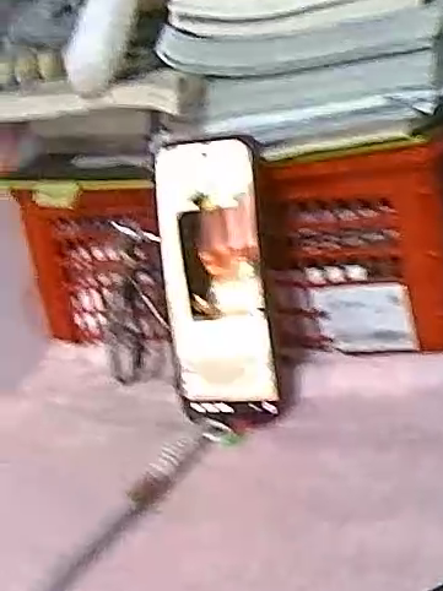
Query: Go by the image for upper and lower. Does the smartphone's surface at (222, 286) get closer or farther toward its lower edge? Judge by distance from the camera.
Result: Farther.
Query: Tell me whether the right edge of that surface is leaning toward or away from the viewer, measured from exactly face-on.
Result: Toward the viewer.
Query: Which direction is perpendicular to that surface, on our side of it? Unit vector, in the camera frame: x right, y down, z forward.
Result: [-0.50, 0.18, -0.85]
